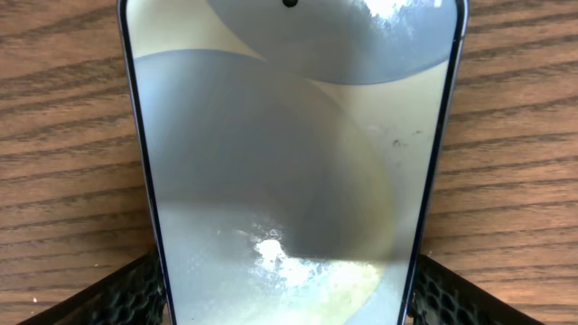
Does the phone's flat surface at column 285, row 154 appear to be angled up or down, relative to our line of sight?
down
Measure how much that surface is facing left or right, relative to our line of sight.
1 degree left
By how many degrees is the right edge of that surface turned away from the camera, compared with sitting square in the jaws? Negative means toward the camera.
0
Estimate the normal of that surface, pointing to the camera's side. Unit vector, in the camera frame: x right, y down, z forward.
(-0.01, 0.34, -0.94)
